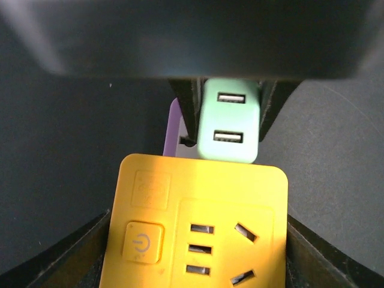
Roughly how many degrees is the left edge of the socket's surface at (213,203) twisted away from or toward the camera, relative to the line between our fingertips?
3 degrees away
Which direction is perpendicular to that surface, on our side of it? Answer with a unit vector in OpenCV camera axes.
[-0.08, -0.27, -0.96]
